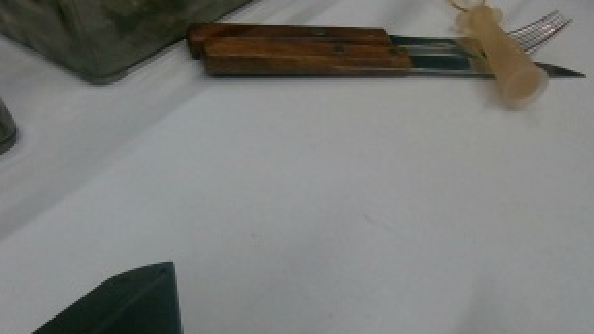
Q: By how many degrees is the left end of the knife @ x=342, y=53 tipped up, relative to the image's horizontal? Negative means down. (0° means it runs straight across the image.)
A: 3
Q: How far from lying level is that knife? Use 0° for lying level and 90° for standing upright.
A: 2°
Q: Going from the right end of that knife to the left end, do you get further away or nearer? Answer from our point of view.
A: nearer
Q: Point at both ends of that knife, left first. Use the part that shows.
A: x=187, y=46 and x=493, y=61
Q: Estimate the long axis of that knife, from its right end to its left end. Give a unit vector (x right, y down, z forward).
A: (-0.99, 0.03, -0.16)
